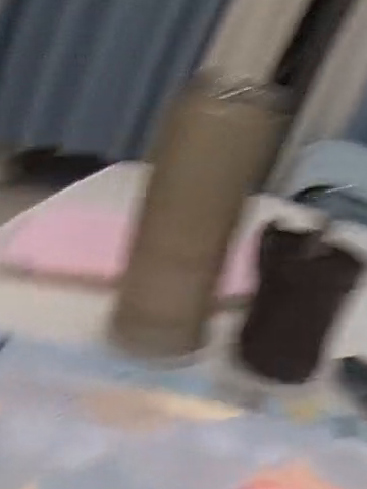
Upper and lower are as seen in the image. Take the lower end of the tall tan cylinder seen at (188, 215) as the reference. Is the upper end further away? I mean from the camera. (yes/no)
no
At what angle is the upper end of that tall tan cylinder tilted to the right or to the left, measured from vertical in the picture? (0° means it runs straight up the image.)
19 degrees to the right
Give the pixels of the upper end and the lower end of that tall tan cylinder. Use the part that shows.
(240, 80) and (148, 356)
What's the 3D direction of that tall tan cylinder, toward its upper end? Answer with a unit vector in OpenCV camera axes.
(0.25, -0.92, -0.29)
